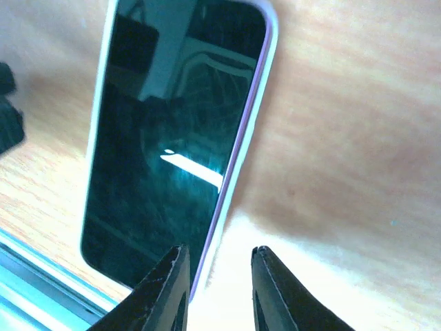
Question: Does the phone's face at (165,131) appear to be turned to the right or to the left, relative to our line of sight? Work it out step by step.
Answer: Normal (right, down, forward): [-0.25, 0.18, -0.95]
Result: Left.

